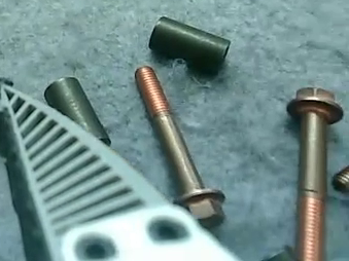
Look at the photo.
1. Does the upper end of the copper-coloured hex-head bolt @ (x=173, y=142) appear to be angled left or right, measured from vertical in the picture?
left
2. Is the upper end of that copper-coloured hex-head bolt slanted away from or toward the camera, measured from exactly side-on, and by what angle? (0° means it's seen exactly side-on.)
away by 30°
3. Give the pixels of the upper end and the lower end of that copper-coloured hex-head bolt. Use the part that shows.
(x=141, y=67) and (x=210, y=227)
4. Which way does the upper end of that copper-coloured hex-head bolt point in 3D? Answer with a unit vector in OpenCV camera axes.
[-0.32, -0.80, 0.51]
